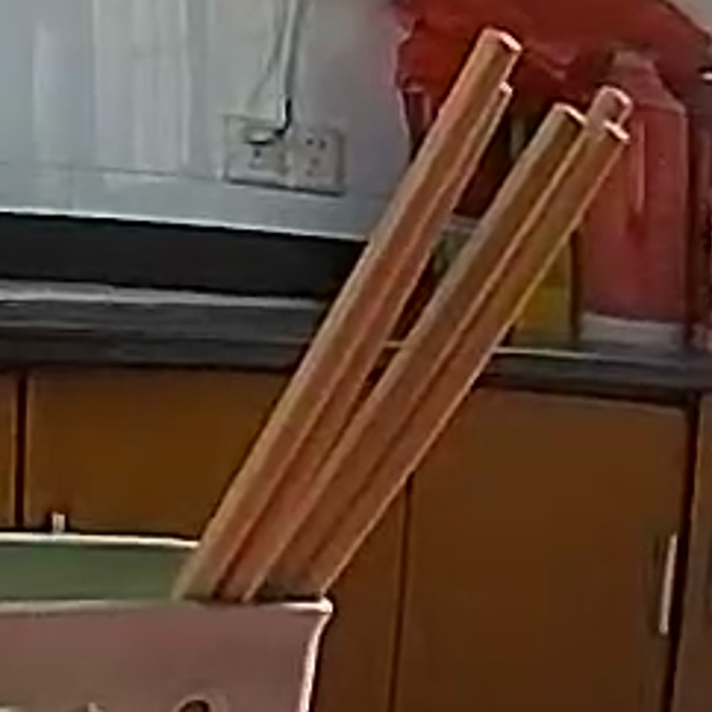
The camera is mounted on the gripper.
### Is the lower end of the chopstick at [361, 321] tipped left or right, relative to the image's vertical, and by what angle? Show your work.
Ends: lower [203, 607]; upper [507, 33]
Result: 28° left

